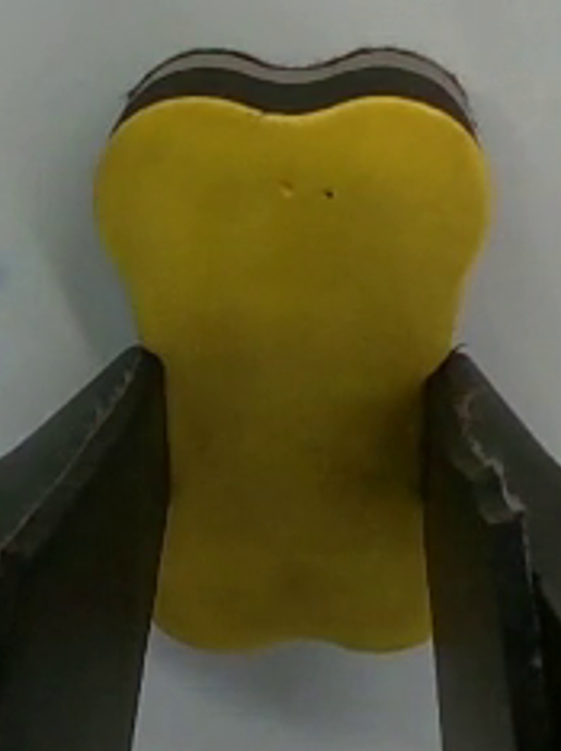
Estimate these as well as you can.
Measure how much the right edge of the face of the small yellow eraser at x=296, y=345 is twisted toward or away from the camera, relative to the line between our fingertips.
0 degrees
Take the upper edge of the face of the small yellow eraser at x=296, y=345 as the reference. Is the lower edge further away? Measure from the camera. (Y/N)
Y
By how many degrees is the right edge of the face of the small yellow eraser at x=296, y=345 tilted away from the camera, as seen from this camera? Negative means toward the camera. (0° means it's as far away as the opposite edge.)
-3
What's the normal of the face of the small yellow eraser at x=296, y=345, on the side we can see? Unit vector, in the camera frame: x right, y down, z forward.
x=-0.05, y=0.53, z=-0.85
